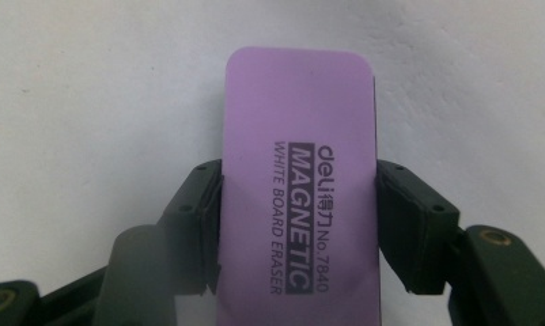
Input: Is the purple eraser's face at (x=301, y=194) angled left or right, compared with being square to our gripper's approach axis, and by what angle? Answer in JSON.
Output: {"direction": "right", "degrees": 2}
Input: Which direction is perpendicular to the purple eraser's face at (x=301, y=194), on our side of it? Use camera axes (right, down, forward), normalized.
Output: x=0.05, y=-0.11, z=-0.99
